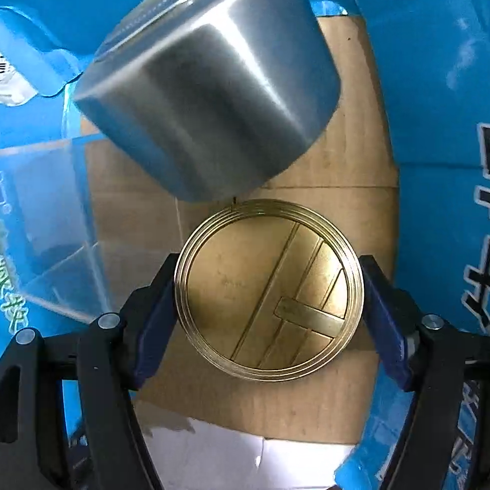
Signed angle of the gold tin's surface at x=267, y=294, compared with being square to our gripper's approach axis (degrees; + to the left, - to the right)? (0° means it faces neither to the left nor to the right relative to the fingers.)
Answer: 5
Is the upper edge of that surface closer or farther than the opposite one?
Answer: Closer.
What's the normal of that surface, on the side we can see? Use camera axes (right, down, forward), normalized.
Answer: (-0.14, 0.07, -0.99)
